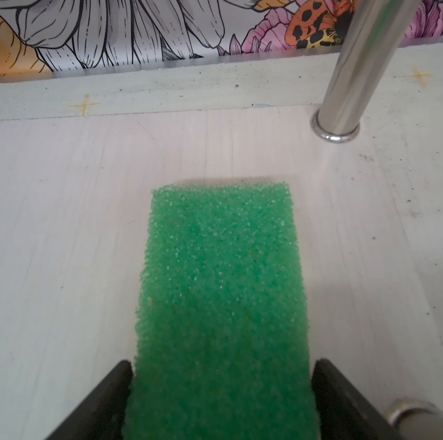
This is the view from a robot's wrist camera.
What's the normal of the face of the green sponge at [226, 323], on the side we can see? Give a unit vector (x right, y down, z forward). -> [-0.06, -0.47, -0.88]
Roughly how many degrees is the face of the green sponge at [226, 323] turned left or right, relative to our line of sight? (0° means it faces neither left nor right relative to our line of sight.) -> Left by 2°.
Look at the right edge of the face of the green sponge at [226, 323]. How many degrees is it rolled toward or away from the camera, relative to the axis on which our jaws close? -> Toward by 3°.
